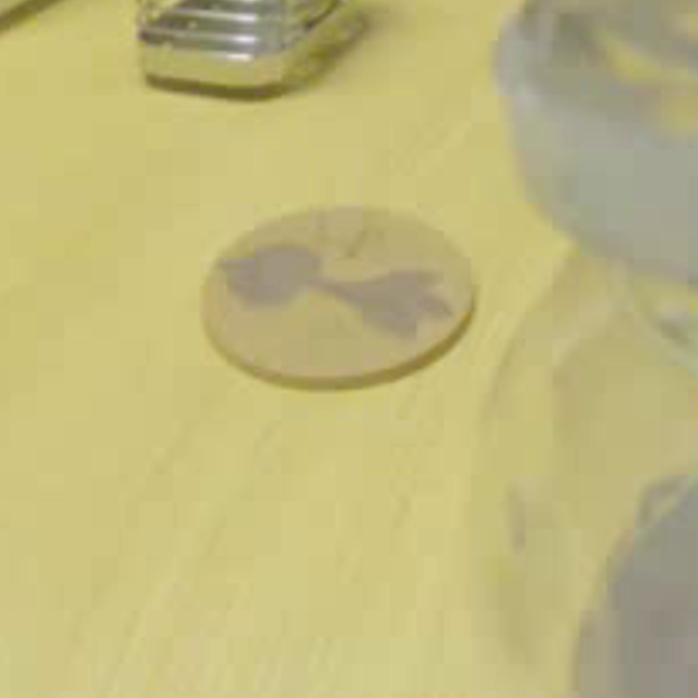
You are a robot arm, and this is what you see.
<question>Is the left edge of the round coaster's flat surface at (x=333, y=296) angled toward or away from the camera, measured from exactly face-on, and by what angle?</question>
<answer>away from the camera by 6 degrees</answer>
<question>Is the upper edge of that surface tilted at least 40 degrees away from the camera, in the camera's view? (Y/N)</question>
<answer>Y</answer>
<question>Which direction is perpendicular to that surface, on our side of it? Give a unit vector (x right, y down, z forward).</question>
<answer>[-0.07, -0.73, -0.68]</answer>
